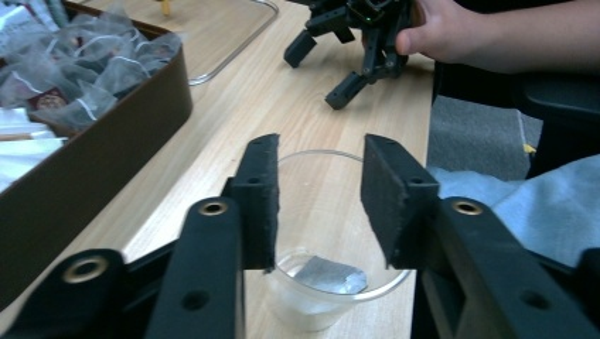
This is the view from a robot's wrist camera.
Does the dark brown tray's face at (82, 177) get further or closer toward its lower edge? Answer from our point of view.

Further

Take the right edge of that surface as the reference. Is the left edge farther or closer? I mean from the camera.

Closer

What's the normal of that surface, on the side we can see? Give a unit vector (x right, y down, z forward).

(0.93, 0.33, -0.16)

